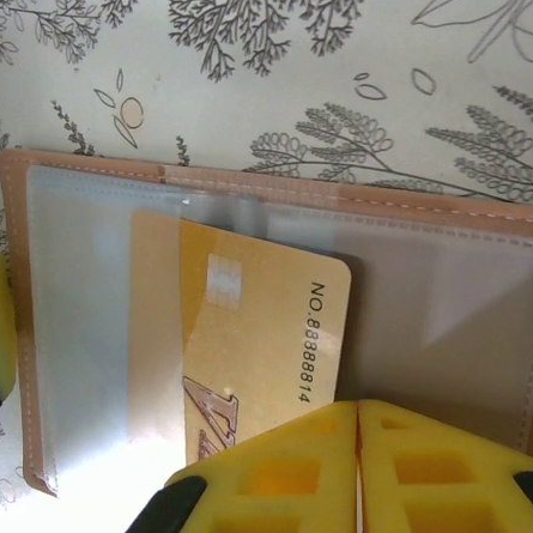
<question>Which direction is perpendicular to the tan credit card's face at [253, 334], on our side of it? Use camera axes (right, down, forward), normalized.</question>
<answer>[-0.58, 0.18, -0.79]</answer>
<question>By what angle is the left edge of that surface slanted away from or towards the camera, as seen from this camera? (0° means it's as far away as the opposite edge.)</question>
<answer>Away from the camera by 39 deg.</answer>
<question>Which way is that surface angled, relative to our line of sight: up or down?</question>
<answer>Down.</answer>
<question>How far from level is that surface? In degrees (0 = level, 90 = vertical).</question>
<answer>3 deg.</answer>
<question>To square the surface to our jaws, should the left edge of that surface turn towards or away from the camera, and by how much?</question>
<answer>Turn it towards the camera by 26 deg.</answer>
